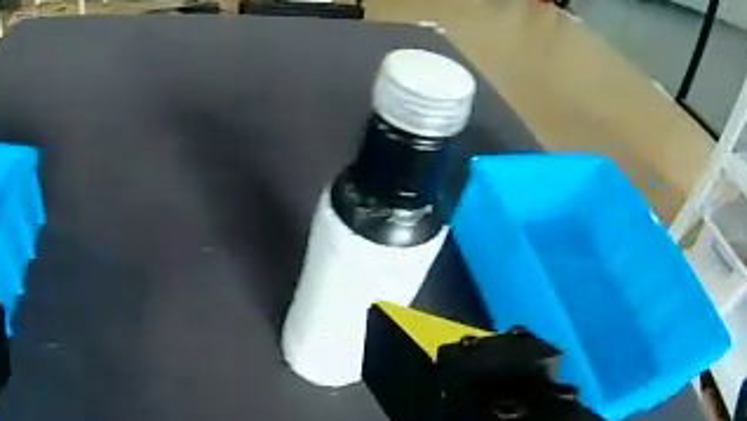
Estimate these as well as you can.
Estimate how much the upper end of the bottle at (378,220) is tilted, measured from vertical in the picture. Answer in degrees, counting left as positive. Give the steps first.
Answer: Ends: upper (444,57); lower (298,376)
Result: -24
